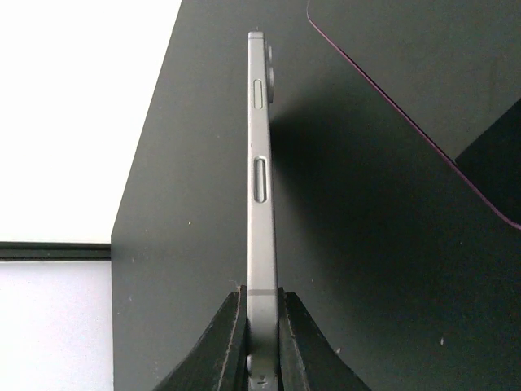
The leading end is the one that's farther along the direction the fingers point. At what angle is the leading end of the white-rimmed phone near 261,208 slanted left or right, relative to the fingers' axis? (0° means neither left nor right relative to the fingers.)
2 deg left
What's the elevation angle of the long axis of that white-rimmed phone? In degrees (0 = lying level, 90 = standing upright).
11 deg
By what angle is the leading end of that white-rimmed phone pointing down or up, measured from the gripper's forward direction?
32 deg up
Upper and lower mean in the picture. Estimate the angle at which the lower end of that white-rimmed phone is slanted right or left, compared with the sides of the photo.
1 deg right
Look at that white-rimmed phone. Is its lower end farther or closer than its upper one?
closer
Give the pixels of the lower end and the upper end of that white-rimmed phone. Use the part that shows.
263,389 and 258,32
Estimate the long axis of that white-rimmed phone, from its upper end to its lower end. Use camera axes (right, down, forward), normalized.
x=0.01, y=0.84, z=-0.54
